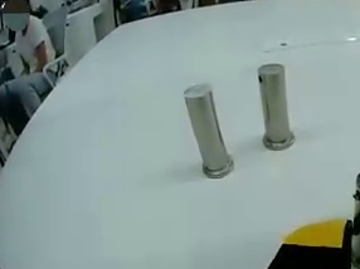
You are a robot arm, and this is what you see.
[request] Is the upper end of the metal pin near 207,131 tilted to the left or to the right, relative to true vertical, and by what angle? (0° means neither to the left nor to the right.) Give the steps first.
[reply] Ends: upper 196,85; lower 222,177
Axis, lower to upper (right, down, forward): [-0.29, -0.80, -0.52]
Up: [-0.29, -0.80, -0.52]
Result: 0°
